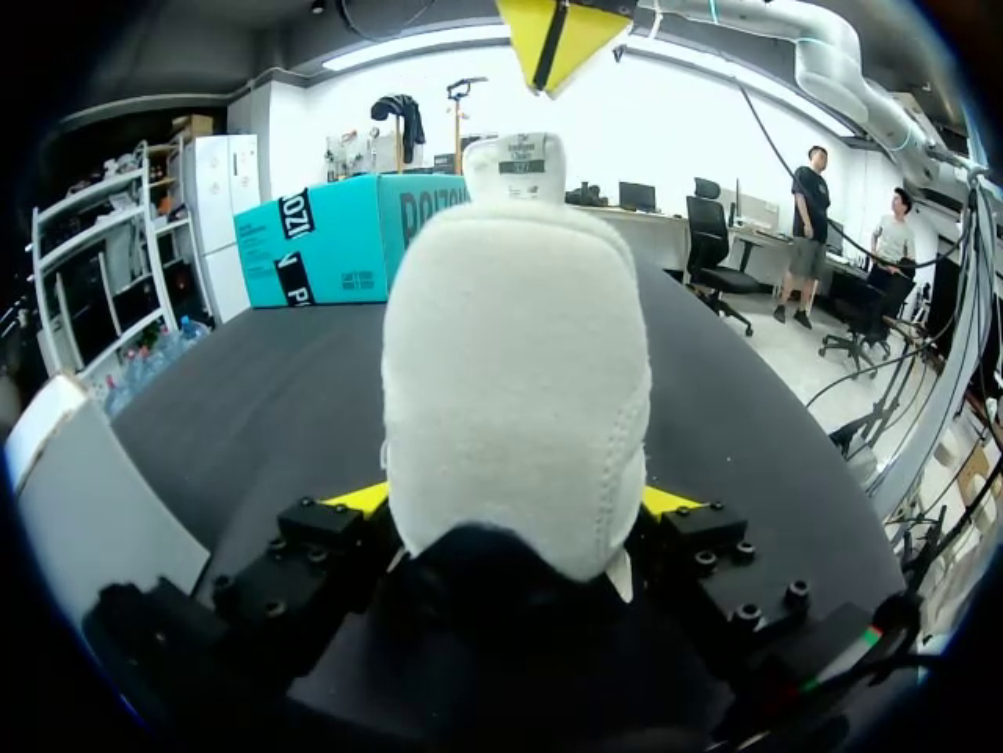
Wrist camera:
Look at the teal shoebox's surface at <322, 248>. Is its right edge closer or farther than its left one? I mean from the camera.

Closer

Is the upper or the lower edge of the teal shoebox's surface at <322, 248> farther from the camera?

The lower edge

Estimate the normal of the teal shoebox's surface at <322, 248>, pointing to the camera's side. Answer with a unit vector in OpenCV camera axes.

(-0.15, 0.54, -0.83)

